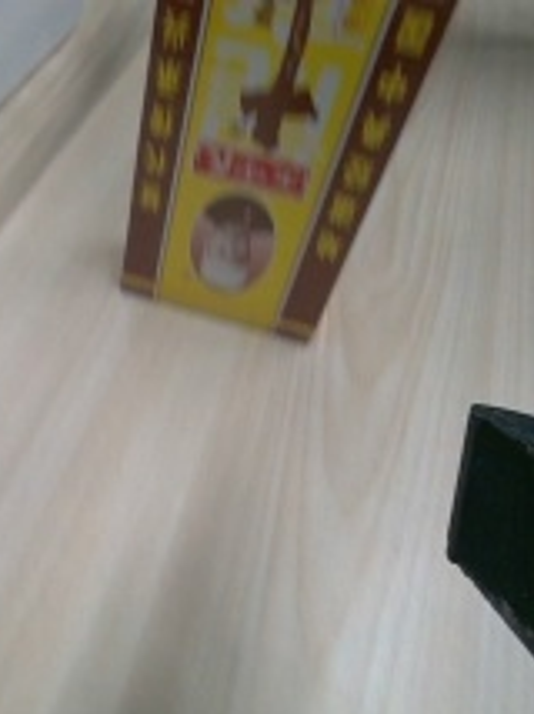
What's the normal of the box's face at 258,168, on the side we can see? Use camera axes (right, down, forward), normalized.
x=-0.19, y=0.69, z=-0.70
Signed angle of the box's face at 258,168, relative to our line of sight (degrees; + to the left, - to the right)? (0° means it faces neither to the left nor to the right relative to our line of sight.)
12
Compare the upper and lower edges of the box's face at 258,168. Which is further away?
lower
